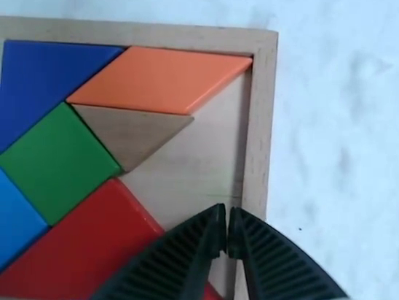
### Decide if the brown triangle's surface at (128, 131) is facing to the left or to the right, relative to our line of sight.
Left.

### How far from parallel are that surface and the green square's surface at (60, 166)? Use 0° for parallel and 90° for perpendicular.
2°.

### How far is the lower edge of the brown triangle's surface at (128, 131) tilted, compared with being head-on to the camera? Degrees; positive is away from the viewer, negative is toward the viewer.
-6

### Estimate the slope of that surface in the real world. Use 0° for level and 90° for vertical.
3°.

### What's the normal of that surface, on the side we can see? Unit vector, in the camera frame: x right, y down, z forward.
[-0.09, -0.05, -0.99]

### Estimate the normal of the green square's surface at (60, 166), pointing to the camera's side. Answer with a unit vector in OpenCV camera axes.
[-0.10, -0.09, -0.99]

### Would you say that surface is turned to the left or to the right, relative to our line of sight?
Left.

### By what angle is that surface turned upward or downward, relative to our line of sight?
Up by 3°.

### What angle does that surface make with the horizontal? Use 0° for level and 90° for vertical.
1°.

